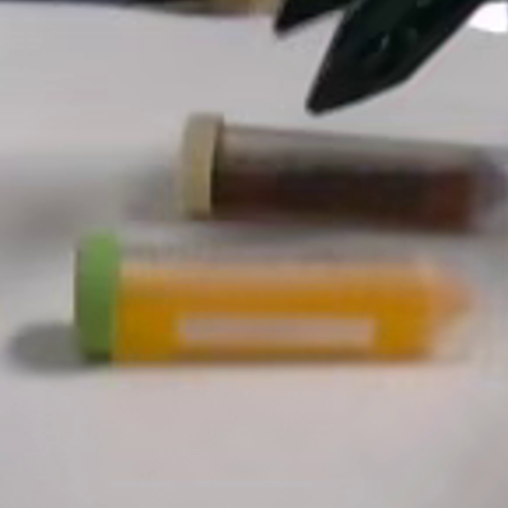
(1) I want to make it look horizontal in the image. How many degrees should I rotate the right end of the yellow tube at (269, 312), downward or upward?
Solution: Turn it 2 degrees up.
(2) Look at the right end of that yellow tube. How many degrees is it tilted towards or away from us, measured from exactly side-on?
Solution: 5 degrees away.
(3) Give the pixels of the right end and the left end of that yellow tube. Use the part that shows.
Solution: (469, 318) and (73, 307)
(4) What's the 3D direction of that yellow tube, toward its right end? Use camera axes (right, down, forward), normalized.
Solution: x=1.00, y=0.04, z=0.07
